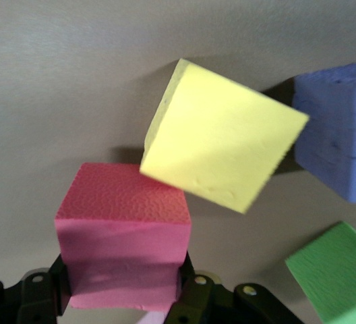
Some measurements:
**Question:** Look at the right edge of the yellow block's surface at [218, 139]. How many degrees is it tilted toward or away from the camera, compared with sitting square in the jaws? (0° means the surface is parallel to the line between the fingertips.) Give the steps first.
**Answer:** Normal (right, down, forward): x=0.07, y=0.39, z=-0.92
Line between the fingertips: x=0.99, y=-0.02, z=0.13
Result: Toward the camera by 3°.

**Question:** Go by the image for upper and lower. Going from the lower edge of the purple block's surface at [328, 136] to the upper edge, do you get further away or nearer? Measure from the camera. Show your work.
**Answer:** Normal (right, down, forward): x=-0.98, y=0.20, z=-0.02
Result: Nearer.

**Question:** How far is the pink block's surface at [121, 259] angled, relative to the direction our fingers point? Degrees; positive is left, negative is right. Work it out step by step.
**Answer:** Normal (right, down, forward): x=0.11, y=0.43, z=-0.90
Fingers: x=-0.13, y=-0.08, z=0.99
Result: 1

